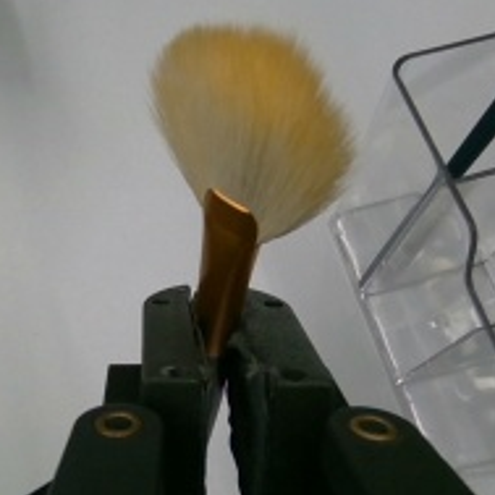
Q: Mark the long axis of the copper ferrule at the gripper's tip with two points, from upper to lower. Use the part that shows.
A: [239, 193] and [211, 357]
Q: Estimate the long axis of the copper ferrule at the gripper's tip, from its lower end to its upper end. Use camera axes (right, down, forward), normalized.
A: (0.16, -0.85, -0.51)
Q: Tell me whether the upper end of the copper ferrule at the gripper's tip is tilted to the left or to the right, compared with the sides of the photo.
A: Right.
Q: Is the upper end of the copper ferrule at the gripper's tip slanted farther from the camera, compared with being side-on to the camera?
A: No.
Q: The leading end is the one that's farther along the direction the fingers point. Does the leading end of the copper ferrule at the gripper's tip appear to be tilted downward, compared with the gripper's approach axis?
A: Yes.
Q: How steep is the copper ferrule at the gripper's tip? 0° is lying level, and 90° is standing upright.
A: 56 degrees.
